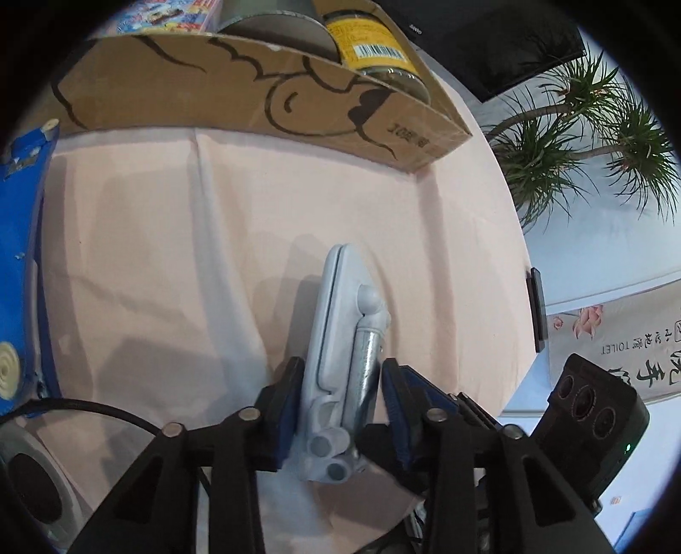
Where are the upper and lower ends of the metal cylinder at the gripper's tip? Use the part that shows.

(372, 329) and (351, 437)

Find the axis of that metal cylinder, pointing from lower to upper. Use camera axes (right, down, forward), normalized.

(0.20, -0.91, 0.36)

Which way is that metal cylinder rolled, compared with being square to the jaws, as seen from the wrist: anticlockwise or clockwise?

Clockwise

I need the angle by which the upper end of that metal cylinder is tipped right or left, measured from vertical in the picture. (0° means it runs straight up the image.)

Right by 11 degrees

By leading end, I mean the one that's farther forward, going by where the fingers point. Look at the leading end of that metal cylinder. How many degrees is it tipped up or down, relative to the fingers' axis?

Up by 56 degrees

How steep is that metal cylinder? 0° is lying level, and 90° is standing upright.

3 degrees

